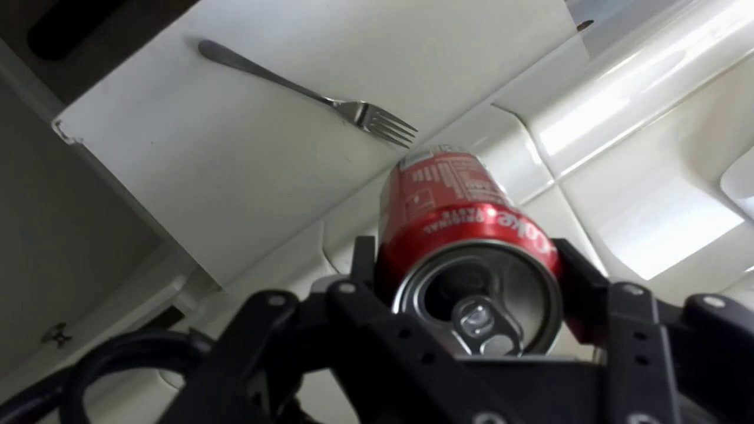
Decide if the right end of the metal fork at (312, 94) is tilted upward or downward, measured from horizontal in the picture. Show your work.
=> Ends: right (414, 138); left (198, 44)
Result: Down
